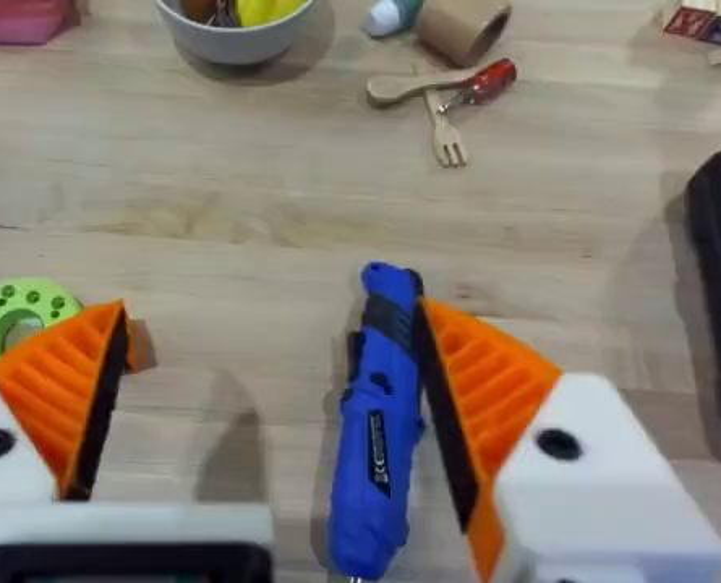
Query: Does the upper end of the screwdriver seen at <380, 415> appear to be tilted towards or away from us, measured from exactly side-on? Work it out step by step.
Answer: Ends: upper <395, 264>; lower <364, 581>
Axis, lower to upper (right, down, forward): (0.11, -0.89, 0.44)
Result: away from us
